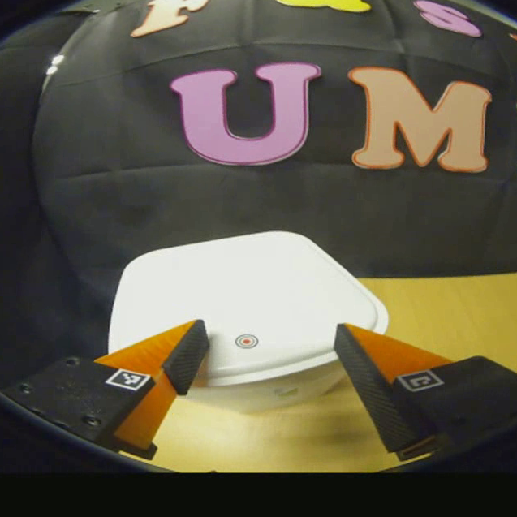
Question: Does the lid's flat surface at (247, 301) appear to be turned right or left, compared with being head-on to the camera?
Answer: Left

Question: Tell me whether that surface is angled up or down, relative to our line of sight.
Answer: Up

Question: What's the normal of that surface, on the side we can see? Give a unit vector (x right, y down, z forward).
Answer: [-0.11, -0.80, -0.59]

